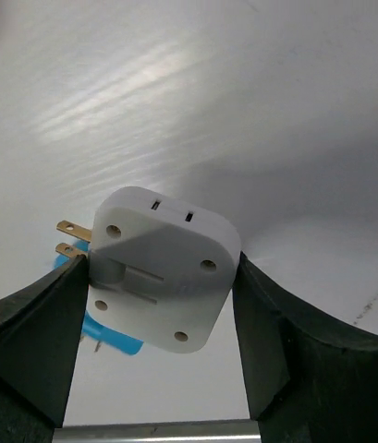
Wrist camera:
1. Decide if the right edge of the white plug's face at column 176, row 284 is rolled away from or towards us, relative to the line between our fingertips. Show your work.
Normal (right, down, forward): [-0.21, 0.50, -0.84]
Line between the fingertips: [1.00, 0.00, 0.03]
Result: towards us
